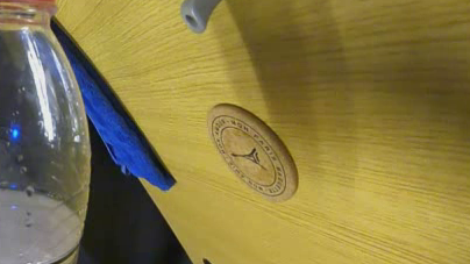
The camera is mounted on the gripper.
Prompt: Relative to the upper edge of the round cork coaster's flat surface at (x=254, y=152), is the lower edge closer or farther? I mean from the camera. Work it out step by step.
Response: Normal (right, down, forward): x=-0.63, y=0.61, z=-0.48
Result: farther

